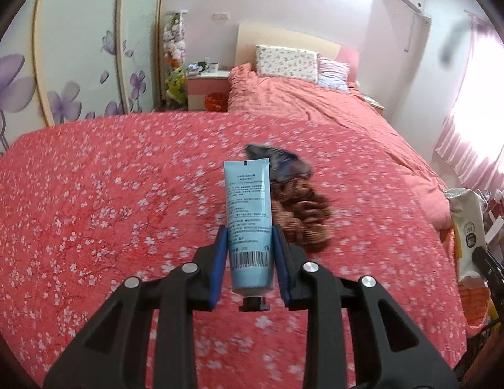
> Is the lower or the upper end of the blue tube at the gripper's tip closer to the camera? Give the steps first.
Ends: upper x=246, y=159; lower x=254, y=311
Axis, lower to upper (right, down, forward): x=-0.05, y=-0.83, z=0.56
Result: lower
